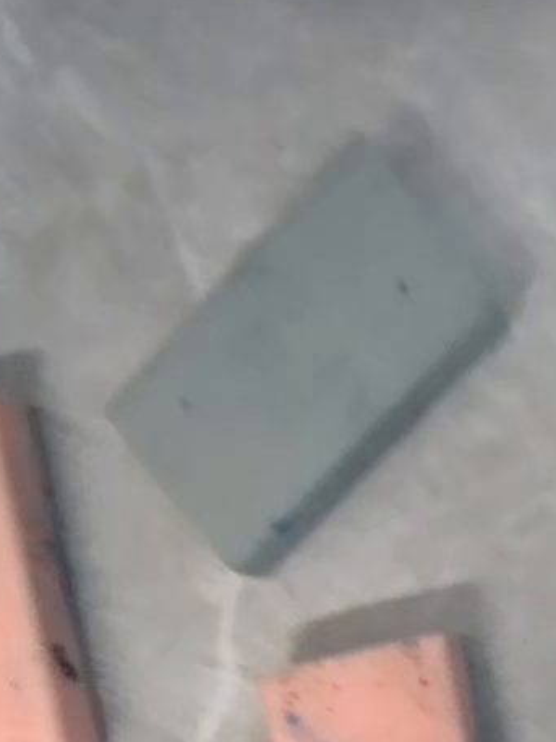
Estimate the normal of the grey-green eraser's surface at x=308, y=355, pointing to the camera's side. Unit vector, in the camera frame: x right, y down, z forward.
x=-0.38, y=-0.20, z=-0.90
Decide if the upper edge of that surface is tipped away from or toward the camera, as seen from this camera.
away from the camera
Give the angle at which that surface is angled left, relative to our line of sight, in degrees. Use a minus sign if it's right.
22
